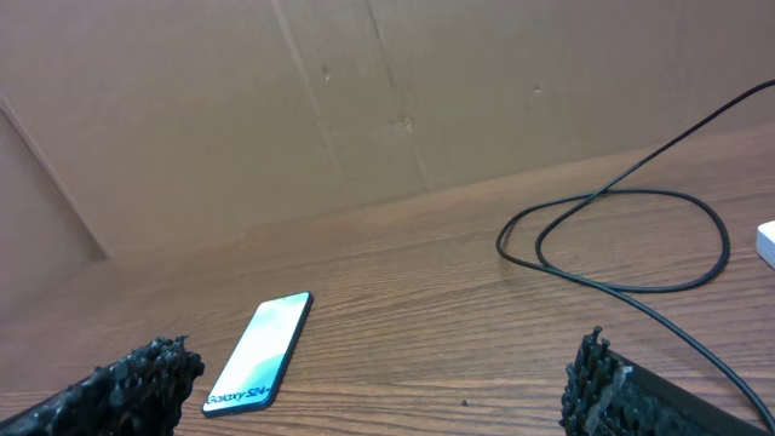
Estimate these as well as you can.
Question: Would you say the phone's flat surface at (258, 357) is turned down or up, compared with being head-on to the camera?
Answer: up

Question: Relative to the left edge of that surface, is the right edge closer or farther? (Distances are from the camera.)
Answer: closer

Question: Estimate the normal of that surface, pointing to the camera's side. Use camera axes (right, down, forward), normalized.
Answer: x=-0.35, y=-0.84, z=-0.41

